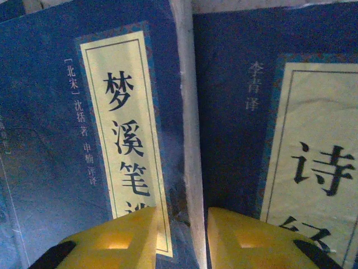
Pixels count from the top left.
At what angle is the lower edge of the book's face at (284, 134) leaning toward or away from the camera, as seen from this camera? Away by 14 degrees.
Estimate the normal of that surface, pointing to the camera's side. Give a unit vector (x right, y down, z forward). x=-0.42, y=0.24, z=-0.88
